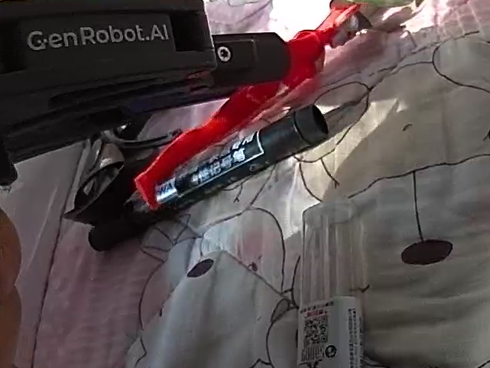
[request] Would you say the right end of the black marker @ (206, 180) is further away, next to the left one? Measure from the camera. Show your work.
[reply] Ends: right (325, 120); left (90, 245)
Axis, left to right (right, down, forward): [0.71, -0.33, -0.63]
Result: no
